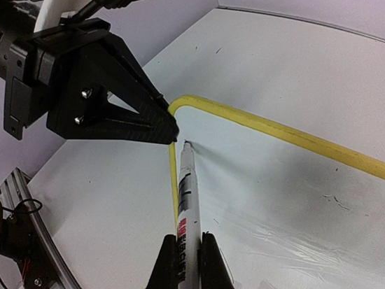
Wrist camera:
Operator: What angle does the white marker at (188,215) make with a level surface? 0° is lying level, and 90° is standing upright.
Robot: 21 deg
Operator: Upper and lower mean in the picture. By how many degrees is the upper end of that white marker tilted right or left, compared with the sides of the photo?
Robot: left by 1 deg
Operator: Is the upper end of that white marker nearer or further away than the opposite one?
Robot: further away
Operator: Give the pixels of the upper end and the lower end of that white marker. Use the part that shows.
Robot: (187,141) and (190,288)
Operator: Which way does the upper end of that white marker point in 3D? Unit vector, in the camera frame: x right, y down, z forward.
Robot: [-0.02, -0.53, 0.85]
